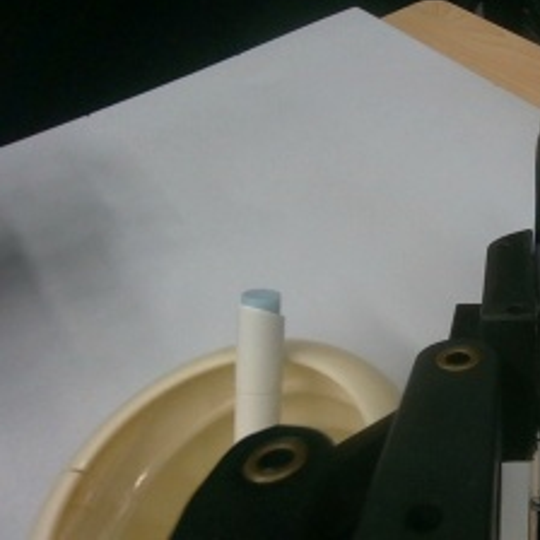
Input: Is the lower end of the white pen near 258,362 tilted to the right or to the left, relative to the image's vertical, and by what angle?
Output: to the left by 2 degrees
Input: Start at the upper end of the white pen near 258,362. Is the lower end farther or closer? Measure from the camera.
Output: farther
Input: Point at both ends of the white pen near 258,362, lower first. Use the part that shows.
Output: 256,438 and 261,290
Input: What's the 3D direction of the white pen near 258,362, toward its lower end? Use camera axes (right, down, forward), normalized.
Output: (-0.02, 0.97, 0.25)
